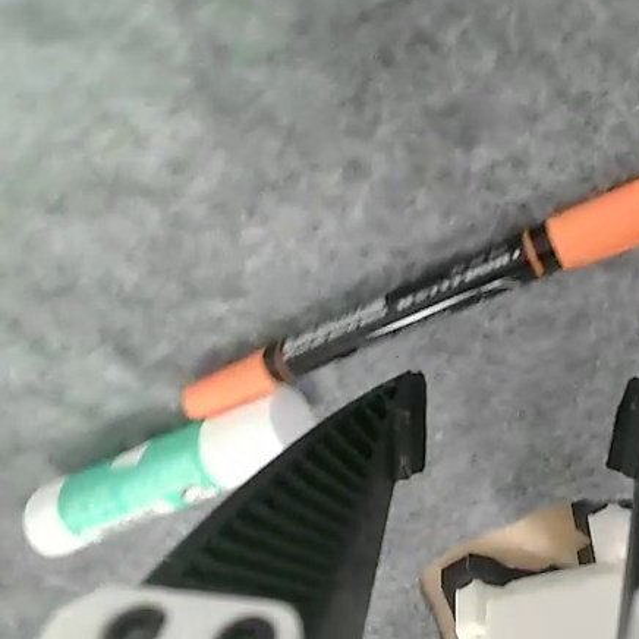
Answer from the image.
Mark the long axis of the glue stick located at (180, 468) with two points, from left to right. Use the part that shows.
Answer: (26, 539) and (310, 407)
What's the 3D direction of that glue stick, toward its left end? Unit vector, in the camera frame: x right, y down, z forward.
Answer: [-0.81, 0.41, 0.42]
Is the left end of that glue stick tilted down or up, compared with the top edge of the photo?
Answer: down
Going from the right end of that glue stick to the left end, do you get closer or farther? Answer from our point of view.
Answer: farther
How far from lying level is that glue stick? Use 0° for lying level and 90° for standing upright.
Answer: 1 degree
